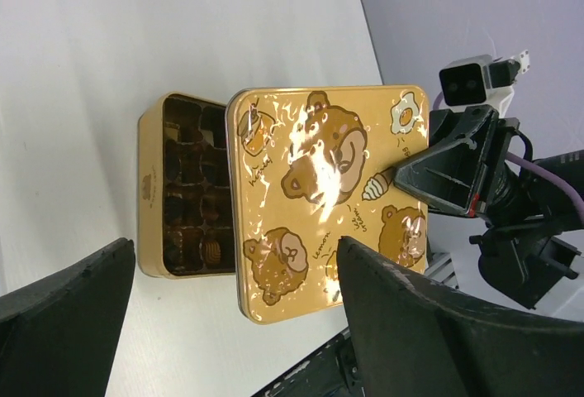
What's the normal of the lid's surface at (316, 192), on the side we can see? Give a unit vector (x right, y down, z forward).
[0.47, 0.10, -0.88]
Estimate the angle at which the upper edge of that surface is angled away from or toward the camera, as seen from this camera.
Toward by 5 deg.
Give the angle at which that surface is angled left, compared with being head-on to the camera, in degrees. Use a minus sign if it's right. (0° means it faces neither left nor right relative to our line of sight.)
-32
